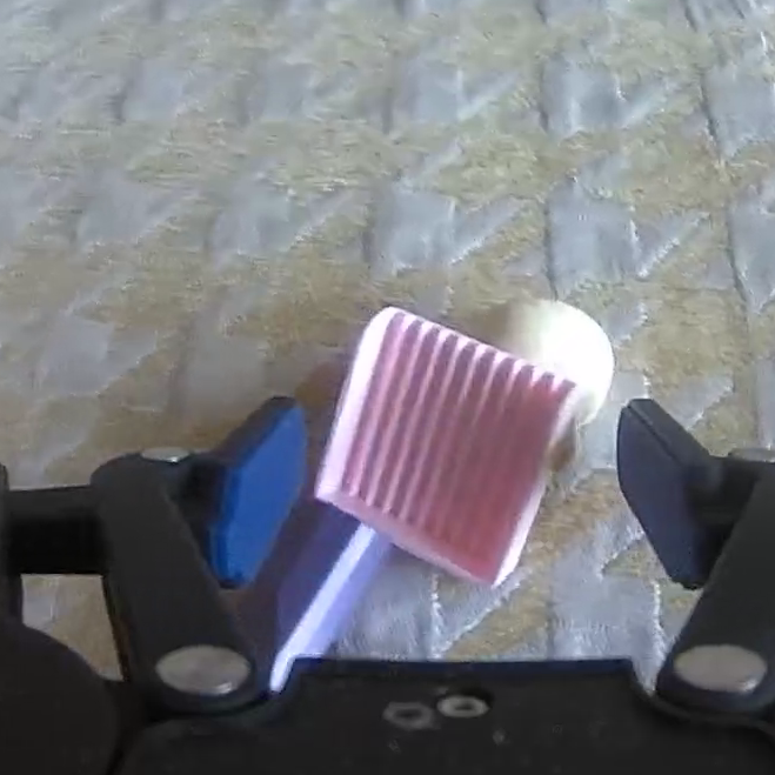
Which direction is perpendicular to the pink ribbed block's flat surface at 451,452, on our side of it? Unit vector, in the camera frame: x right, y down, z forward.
(-0.24, 0.13, -0.96)
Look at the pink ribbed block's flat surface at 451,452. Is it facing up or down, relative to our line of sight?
down
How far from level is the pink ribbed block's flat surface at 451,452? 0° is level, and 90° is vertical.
32 degrees
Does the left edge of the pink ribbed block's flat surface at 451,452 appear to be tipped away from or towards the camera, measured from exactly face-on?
away
